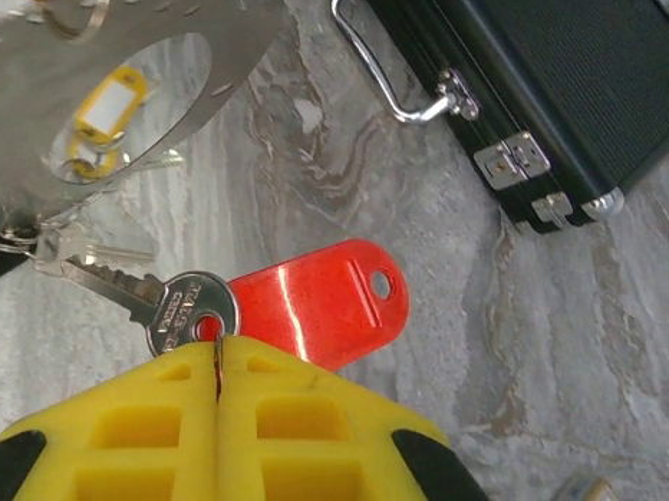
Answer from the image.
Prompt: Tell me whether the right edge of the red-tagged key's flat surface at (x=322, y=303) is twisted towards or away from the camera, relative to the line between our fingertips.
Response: Away from the camera.

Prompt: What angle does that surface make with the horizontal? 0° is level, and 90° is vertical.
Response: 1°.

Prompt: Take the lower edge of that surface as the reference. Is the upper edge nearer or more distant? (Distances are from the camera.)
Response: More distant.

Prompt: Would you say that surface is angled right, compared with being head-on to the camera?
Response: Yep.

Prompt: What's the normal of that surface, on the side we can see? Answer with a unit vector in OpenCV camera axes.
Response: (0.54, -0.22, -0.81)

